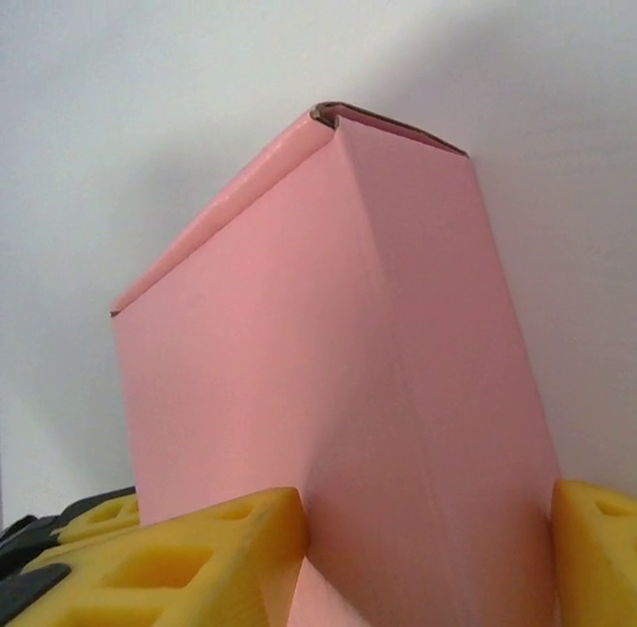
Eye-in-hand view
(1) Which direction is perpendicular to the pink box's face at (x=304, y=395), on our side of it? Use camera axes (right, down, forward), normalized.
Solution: (-0.79, 0.08, -0.61)
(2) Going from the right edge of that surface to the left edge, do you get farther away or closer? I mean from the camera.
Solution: Farther away
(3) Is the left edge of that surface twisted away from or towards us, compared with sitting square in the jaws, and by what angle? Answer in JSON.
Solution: {"direction": "away", "degrees": 40}
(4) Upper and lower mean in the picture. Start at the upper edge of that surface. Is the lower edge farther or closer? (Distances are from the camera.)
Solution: Farther
